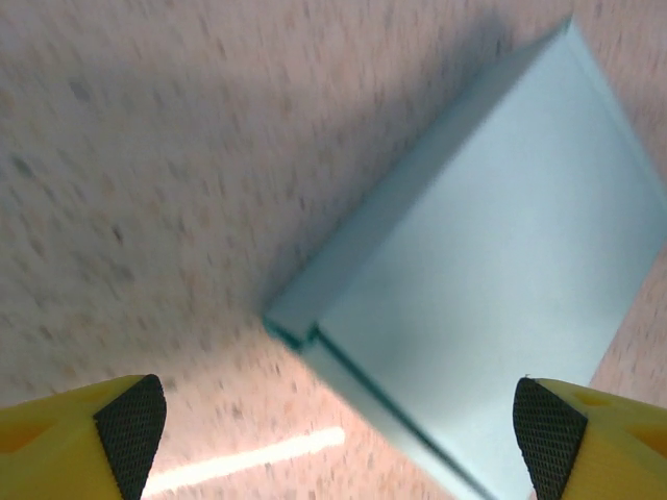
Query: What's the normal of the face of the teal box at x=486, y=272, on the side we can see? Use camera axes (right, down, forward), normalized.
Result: (0.42, -0.01, -0.91)
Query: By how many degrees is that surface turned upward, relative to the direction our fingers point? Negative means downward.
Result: 28
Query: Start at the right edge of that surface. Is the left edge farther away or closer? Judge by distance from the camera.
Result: Closer
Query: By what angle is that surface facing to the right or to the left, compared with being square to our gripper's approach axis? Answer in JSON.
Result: {"direction": "right", "degrees": 29}
